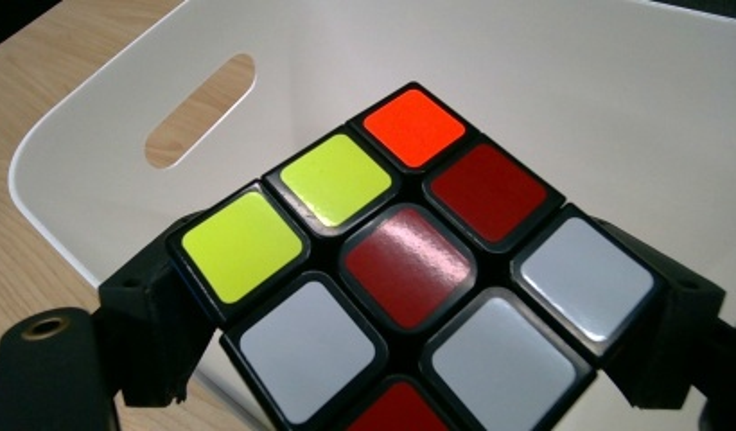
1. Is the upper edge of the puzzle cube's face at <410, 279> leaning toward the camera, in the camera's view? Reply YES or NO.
NO
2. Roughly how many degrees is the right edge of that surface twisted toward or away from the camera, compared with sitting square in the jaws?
0°
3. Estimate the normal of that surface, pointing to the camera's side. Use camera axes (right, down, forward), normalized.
x=0.03, y=-0.45, z=-0.89
